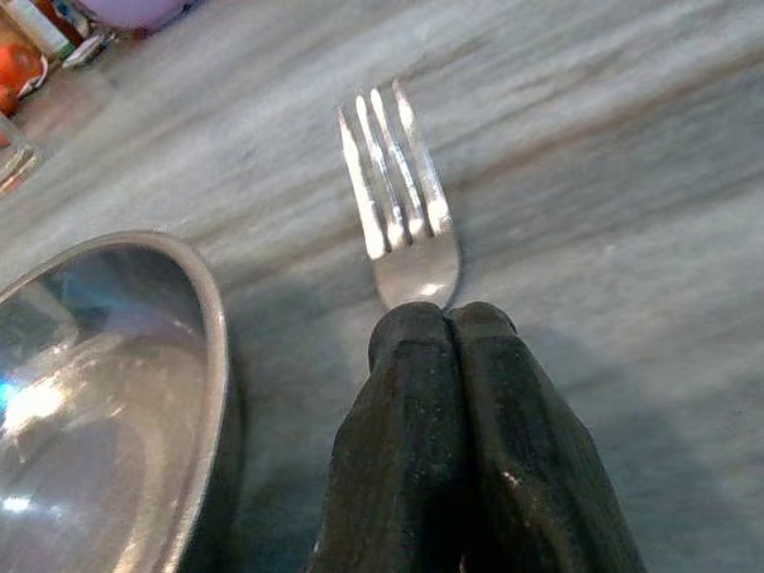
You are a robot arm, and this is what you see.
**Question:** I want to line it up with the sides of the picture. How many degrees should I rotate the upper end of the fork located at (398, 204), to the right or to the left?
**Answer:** turn it right by 20 degrees

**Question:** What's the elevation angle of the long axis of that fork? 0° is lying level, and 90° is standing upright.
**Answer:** 1 degree

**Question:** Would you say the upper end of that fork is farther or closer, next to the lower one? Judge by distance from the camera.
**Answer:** farther

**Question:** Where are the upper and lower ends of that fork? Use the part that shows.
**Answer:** (358, 93) and (436, 309)

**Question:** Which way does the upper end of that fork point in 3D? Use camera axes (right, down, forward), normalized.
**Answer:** (-0.19, -0.70, 0.68)

